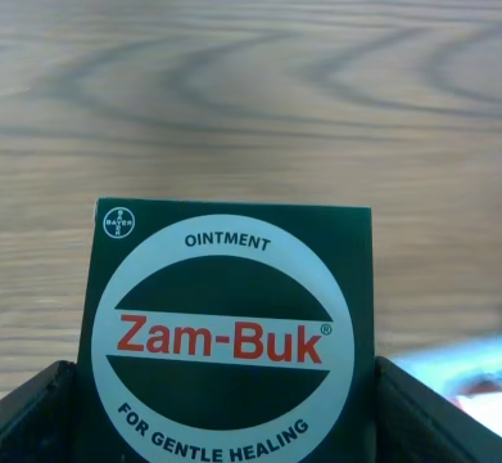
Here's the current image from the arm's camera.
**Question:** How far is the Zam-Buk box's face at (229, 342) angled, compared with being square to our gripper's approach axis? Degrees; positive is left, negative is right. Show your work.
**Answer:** Normal (right, down, forward): (0.03, -0.24, -0.97)
Fingers: (-0.08, -0.44, 0.90)
Result: 5

